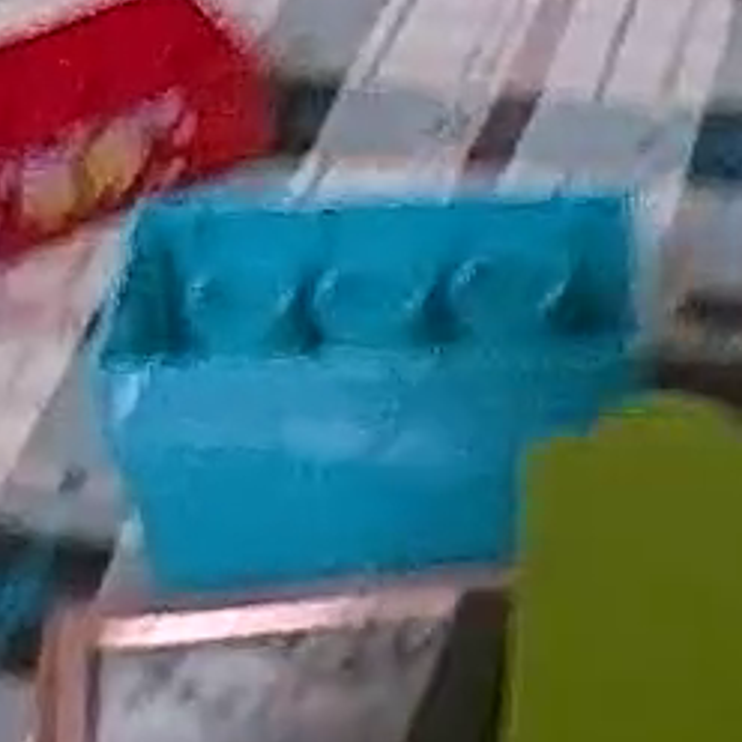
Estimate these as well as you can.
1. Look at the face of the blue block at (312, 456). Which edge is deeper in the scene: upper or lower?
The lower edge
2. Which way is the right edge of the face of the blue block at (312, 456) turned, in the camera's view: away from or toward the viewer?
Toward the viewer
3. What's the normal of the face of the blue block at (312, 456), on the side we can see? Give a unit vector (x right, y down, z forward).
[-0.09, 0.62, -0.78]
